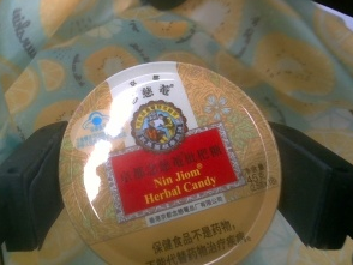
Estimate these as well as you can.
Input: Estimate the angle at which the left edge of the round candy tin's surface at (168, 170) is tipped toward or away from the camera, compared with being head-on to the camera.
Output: 7° toward.
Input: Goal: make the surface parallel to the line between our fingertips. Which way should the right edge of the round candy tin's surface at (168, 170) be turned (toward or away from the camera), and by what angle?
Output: 0°.
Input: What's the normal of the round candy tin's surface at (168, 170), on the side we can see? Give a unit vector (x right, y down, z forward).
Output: [0.15, -0.16, -0.98]
